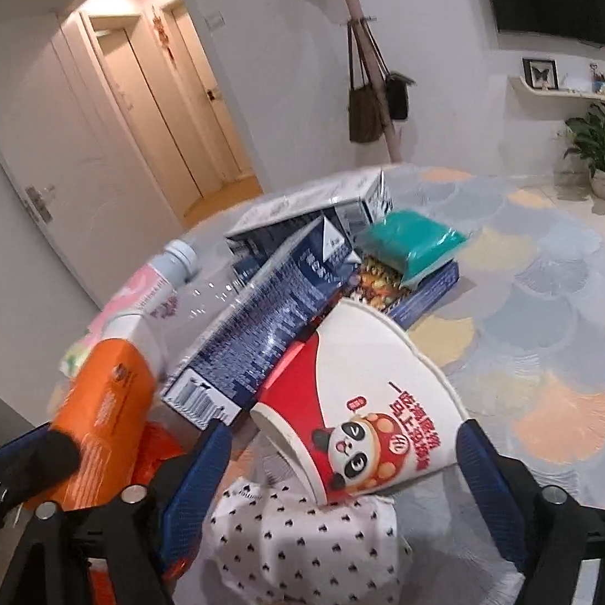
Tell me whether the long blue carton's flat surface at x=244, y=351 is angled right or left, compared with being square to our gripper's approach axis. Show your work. Normal (right, down, forward): [0.40, -0.16, -0.90]
Fingers: [0.12, -0.15, 0.98]
Result: Right.
